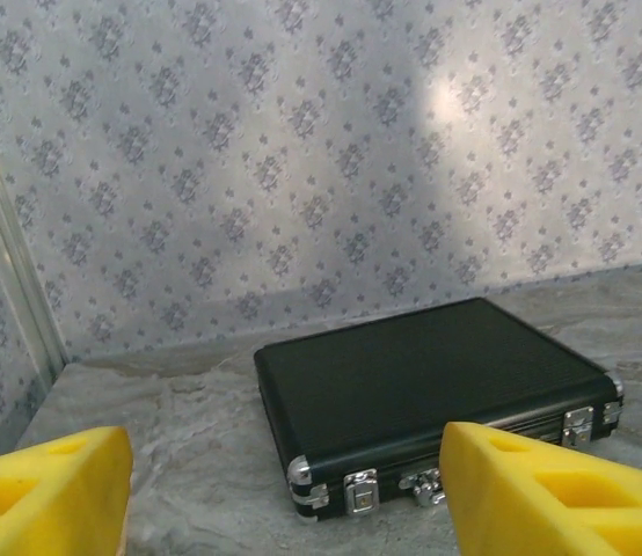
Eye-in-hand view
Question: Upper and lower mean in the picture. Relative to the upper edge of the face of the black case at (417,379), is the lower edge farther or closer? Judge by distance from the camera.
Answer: closer

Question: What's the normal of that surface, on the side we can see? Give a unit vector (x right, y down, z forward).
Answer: [-0.11, -0.91, -0.39]

